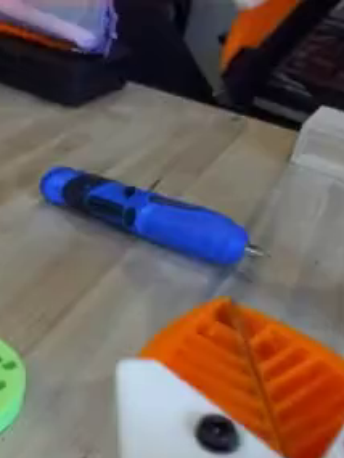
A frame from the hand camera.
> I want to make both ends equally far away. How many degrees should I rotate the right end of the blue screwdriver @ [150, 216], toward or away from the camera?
turn it 15° away from the camera
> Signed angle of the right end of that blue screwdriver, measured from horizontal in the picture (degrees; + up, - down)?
-19
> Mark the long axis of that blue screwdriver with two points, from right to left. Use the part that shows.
[261, 255] and [42, 177]
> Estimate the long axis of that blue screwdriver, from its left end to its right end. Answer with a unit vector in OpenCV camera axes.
[0.92, 0.34, -0.20]
